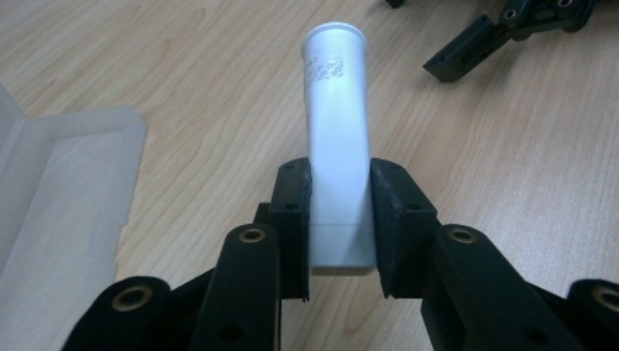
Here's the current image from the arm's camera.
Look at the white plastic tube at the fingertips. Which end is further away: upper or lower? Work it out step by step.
Ends: upper (332,22); lower (342,274)
Axis, lower to upper (right, down, forward): (-0.01, -0.95, 0.33)
Result: Upper
